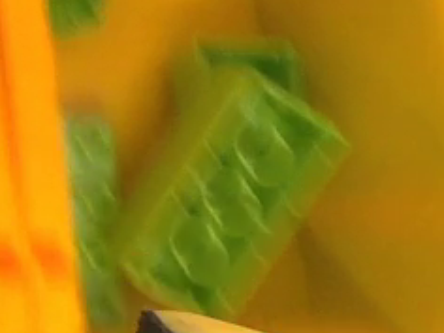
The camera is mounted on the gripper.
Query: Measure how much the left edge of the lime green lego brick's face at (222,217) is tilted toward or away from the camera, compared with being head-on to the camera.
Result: Toward the camera by 22°.
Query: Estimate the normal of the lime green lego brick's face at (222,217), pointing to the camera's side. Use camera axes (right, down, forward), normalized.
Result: (0.37, 0.00, -0.93)
